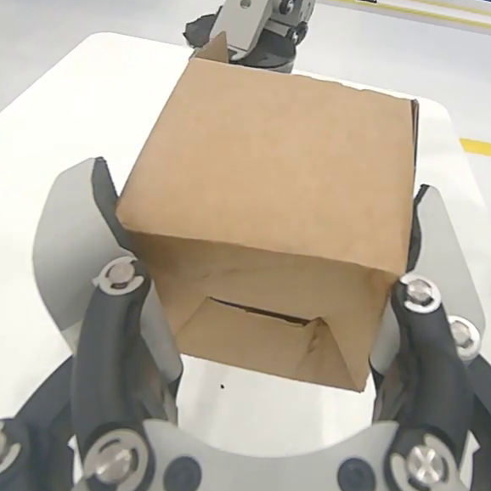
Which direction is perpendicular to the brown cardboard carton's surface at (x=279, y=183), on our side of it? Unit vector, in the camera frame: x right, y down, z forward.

(0.04, -0.46, -0.89)

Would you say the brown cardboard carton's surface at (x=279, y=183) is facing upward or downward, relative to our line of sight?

Upward.

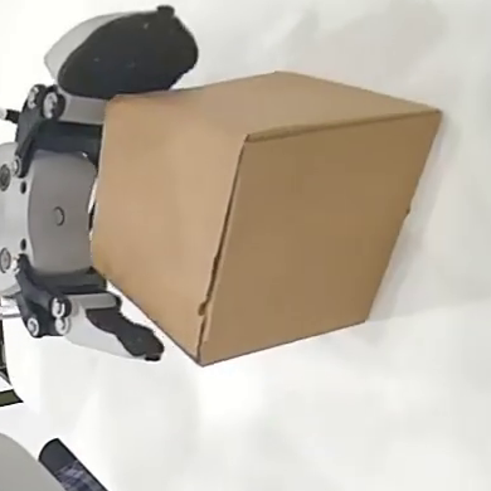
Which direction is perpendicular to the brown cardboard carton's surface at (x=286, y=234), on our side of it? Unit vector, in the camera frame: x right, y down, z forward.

(0.63, 0.33, -0.71)

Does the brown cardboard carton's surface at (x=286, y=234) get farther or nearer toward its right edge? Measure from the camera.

Farther.

